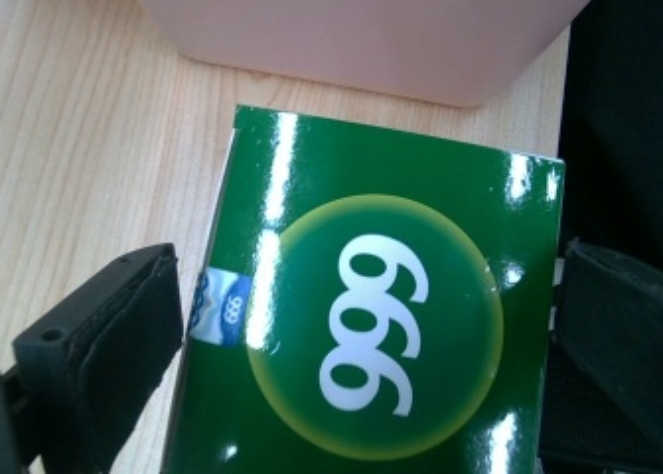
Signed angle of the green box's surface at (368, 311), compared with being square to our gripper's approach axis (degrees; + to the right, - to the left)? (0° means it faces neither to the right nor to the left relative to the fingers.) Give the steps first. Normal (right, down, forward): (0.04, -0.13, -0.99)
Fingers: (-0.02, -0.30, 0.95)
Result: 2
